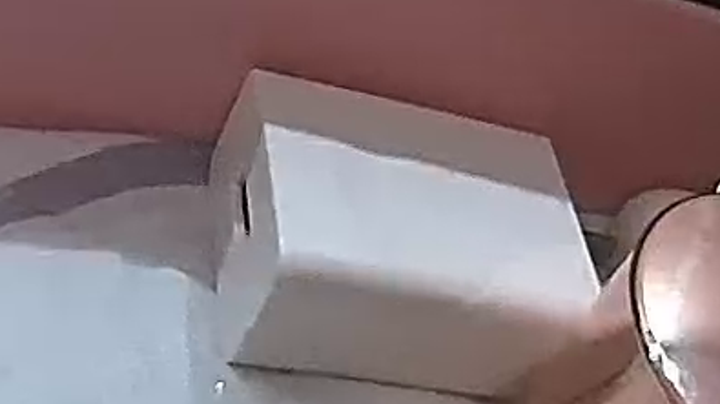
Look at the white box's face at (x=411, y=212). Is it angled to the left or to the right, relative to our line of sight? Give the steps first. Normal (right, down, forward): x=0.40, y=-0.63, z=-0.67
Result: right
